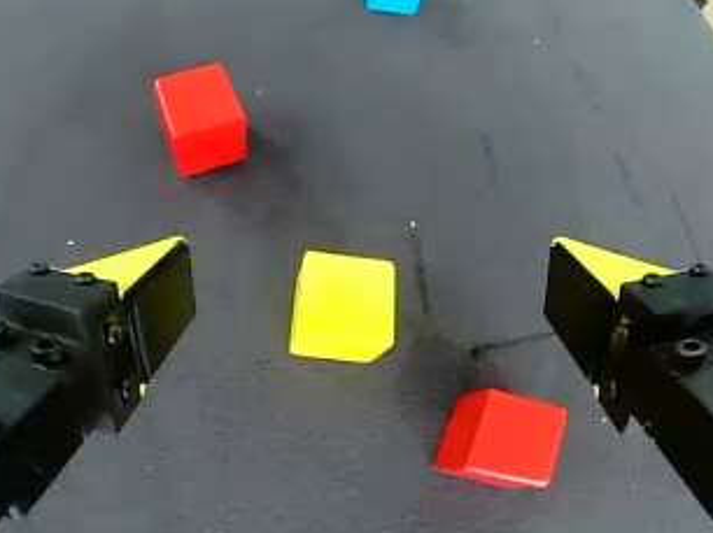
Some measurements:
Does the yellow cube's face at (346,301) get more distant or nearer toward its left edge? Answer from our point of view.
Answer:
nearer
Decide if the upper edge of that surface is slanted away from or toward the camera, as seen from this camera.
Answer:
away from the camera
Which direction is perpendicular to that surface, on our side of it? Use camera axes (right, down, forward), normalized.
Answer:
x=0.16, y=-0.34, z=-0.92
